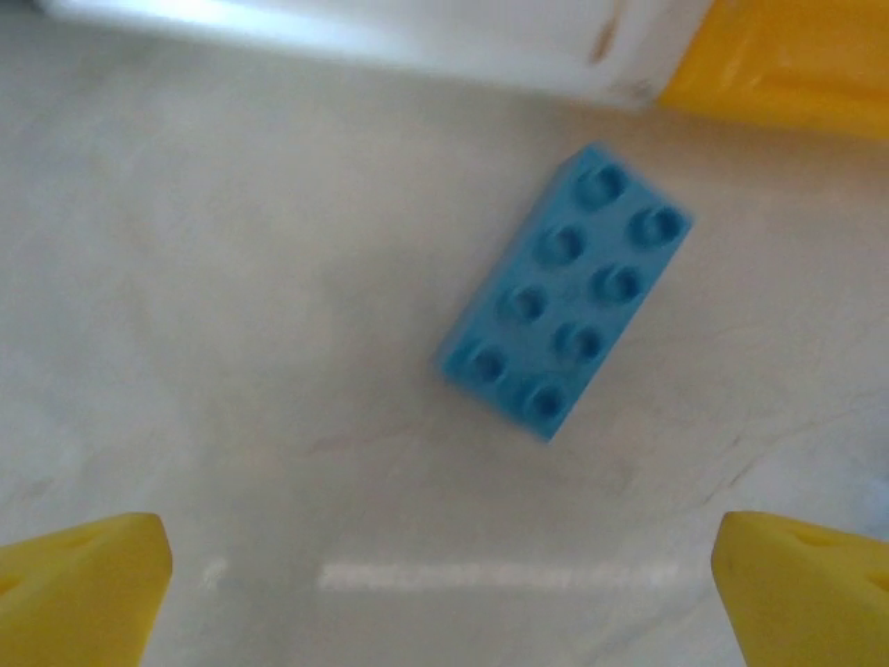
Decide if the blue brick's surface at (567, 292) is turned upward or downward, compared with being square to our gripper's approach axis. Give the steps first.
Normal (right, down, forward): [0.13, 0.08, -0.99]
Fingers: [-0.02, -0.44, 0.90]
Result: Up.
